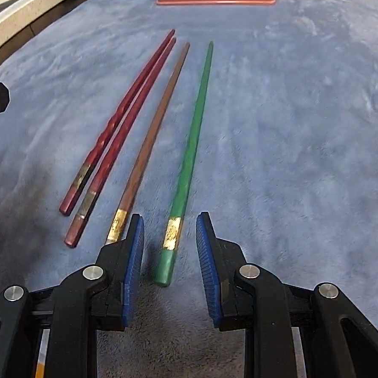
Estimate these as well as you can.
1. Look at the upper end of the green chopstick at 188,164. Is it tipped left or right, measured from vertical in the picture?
Right.
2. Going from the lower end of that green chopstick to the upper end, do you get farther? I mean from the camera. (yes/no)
Yes.
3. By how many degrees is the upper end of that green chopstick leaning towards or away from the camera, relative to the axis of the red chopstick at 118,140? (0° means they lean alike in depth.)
1 deg away from the camera.
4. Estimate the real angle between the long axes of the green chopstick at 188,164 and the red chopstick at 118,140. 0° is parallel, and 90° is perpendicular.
5 deg.
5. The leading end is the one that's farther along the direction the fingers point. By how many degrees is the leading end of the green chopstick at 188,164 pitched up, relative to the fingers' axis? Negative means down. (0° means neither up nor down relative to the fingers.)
39
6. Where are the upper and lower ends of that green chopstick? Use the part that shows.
211,41 and 161,286
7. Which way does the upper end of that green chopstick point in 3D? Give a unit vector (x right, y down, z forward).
x=0.17, y=-0.86, z=0.49
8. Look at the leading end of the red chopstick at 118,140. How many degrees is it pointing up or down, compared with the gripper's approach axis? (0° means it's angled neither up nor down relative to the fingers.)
40 deg up.
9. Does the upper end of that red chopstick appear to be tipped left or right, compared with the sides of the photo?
Right.
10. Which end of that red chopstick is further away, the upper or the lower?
The upper end.
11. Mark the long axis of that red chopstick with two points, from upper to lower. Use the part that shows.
175,38 and 68,246
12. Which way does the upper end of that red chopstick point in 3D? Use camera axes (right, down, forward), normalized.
x=0.24, y=-0.85, z=0.47
